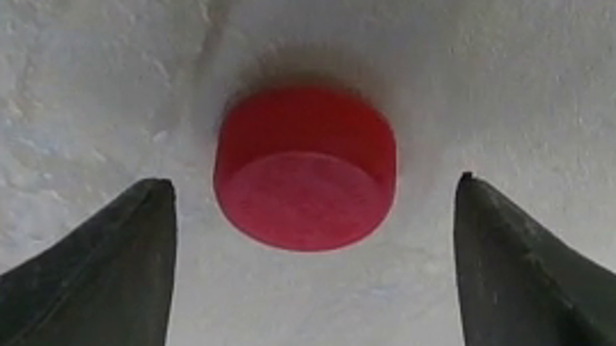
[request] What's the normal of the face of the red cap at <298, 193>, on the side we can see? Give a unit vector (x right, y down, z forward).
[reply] x=-0.04, y=0.74, z=-0.67
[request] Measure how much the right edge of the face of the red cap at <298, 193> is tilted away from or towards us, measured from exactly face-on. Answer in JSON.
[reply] {"direction": "towards", "degrees": 4}
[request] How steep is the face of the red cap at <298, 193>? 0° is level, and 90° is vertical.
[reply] 2°
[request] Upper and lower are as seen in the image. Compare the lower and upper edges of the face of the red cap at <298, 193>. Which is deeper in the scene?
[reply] Lower
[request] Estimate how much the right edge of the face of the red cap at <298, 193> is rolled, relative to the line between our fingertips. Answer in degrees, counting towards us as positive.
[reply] 2
